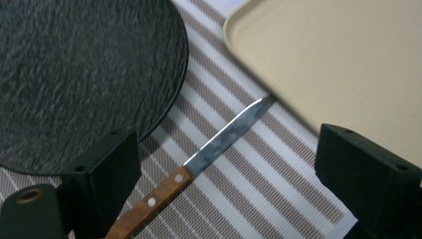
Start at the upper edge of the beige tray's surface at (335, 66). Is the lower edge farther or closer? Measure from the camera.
closer
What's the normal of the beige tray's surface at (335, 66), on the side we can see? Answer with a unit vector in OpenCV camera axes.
x=-0.03, y=-0.30, z=-0.95
